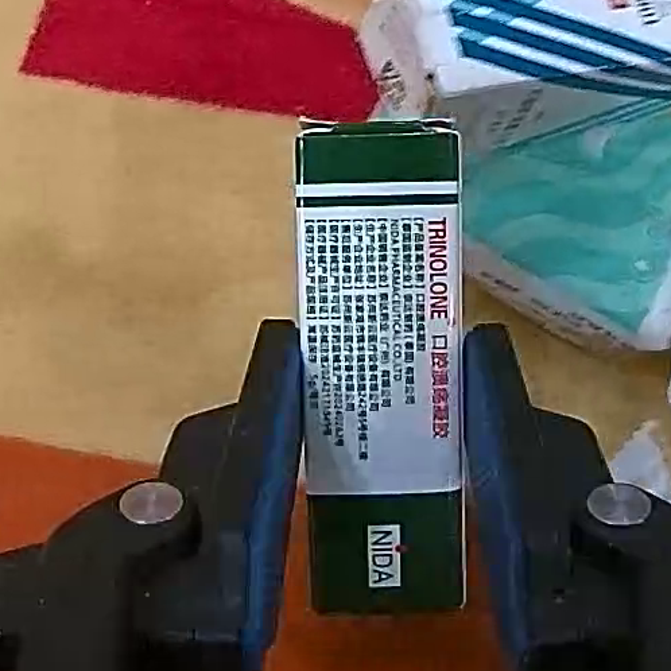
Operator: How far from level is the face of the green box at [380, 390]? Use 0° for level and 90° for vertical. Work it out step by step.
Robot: Normal (right, down, forward): (-0.02, 0.14, -0.99)
Up: (0.16, -0.24, -0.96)
Result: 25 deg.
